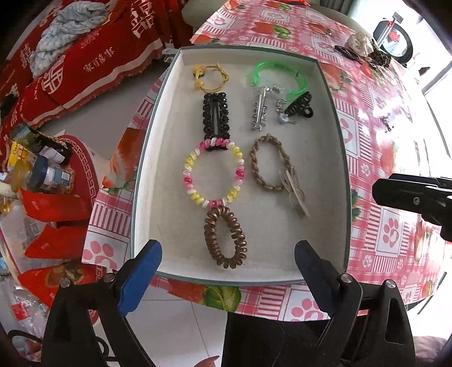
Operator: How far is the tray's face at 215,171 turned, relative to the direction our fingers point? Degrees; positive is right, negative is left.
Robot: -2
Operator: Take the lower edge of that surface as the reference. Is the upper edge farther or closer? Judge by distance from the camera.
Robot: Farther
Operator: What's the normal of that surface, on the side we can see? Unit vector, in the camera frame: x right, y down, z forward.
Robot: (-0.03, -0.23, -0.97)
